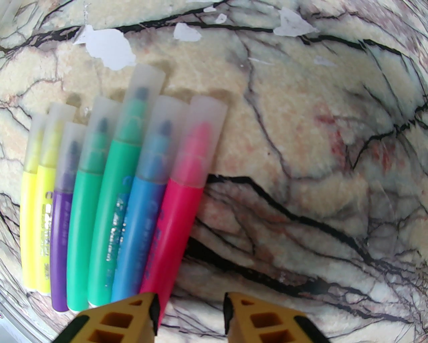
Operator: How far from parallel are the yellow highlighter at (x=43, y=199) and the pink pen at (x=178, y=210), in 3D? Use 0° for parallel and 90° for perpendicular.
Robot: 3 deg.
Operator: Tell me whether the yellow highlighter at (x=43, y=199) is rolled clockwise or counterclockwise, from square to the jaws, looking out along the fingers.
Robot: Clockwise.
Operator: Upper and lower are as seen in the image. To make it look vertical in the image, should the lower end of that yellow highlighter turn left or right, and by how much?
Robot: Turn it 4 deg right.
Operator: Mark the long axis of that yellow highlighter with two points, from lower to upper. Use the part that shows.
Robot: (x=45, y=295) and (x=60, y=103)
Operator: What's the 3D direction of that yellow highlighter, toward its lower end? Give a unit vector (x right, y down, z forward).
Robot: (-0.27, 0.96, 0.07)
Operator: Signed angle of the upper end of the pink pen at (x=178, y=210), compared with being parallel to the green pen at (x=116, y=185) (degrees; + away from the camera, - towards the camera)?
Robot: -1
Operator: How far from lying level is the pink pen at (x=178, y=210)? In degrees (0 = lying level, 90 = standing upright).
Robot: 4 deg.
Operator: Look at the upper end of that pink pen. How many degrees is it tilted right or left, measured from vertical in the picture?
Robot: 15 deg right.
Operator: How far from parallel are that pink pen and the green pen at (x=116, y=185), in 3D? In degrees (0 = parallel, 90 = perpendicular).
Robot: 1 deg.
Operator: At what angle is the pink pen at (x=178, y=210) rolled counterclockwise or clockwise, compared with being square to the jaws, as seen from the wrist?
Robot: 17 deg clockwise.
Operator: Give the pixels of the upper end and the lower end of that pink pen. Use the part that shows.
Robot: (x=210, y=97) and (x=149, y=320)
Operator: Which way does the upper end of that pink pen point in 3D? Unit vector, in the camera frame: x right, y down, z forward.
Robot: (0.27, -0.96, -0.02)
